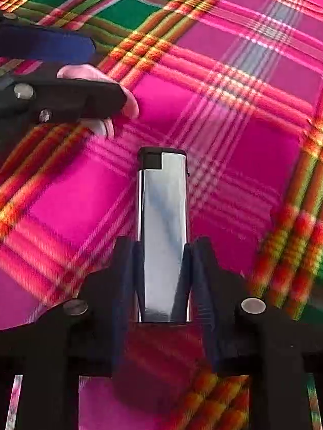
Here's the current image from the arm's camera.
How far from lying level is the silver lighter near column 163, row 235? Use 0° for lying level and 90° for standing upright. 1 degree
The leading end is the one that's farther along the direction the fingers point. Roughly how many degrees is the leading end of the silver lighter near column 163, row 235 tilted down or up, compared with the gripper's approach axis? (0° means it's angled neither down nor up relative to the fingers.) 45 degrees up
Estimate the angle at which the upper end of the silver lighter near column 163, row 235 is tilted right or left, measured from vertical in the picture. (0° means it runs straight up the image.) 1 degree left
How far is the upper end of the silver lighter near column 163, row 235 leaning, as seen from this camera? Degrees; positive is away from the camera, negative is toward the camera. 20
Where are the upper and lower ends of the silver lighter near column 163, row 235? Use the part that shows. column 161, row 147 and column 164, row 324
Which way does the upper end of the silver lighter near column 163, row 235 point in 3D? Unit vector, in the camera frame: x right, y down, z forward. [-0.02, -0.93, 0.37]
